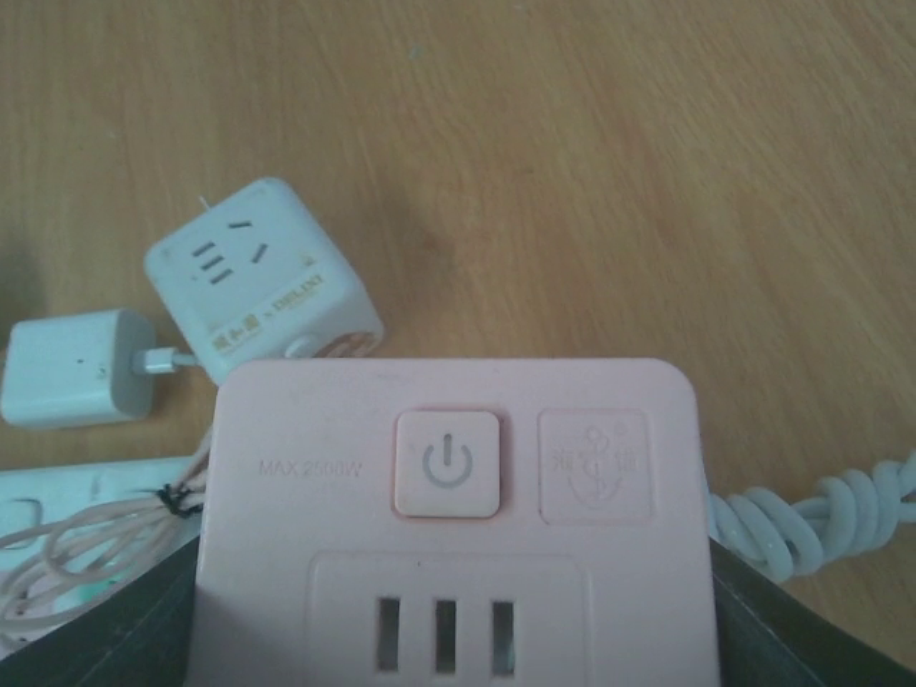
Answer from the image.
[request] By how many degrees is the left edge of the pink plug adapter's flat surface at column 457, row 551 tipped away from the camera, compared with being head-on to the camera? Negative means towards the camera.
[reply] 0
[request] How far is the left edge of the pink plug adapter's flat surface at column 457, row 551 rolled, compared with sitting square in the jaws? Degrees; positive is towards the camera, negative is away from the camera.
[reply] 0
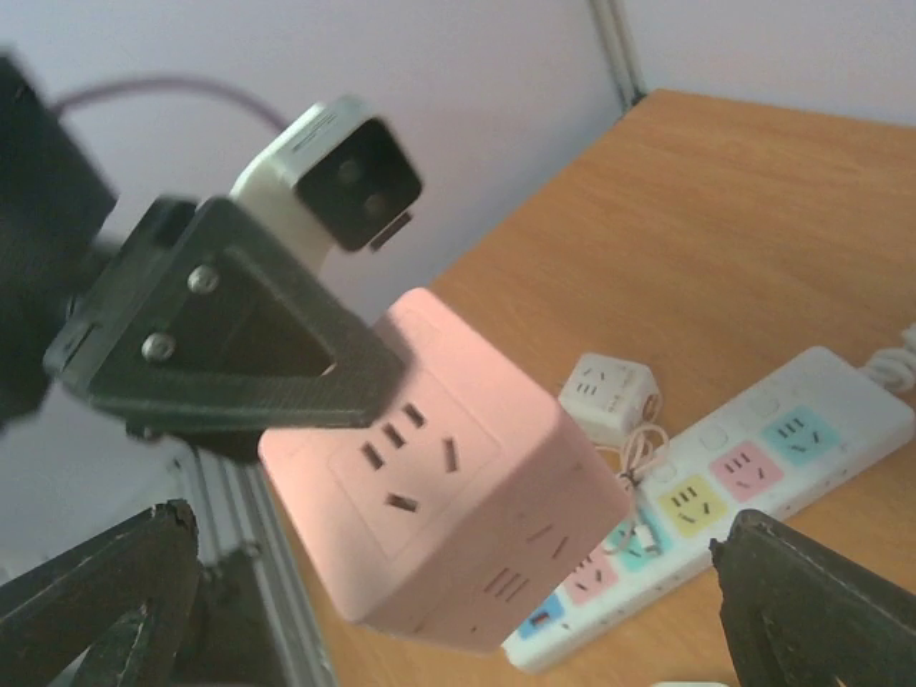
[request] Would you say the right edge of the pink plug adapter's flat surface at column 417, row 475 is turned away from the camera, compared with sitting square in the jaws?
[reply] No.
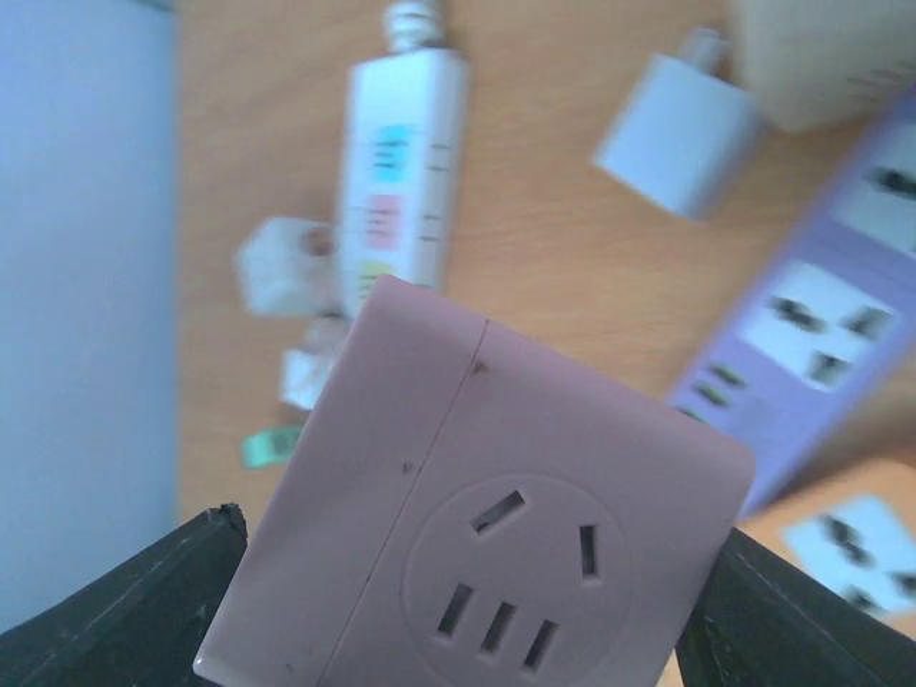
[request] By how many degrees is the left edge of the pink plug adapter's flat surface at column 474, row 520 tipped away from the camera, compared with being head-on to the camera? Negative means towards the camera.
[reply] -5
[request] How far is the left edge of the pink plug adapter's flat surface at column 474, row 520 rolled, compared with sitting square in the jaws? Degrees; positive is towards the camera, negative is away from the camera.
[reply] 3
